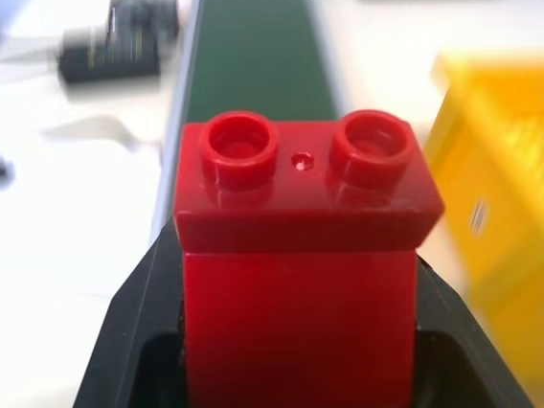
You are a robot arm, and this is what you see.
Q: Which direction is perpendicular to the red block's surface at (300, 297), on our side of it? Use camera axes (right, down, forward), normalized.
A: x=0.10, y=0.12, z=-0.99
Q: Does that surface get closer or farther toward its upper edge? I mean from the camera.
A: Closer.
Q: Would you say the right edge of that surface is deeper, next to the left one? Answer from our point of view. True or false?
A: True.
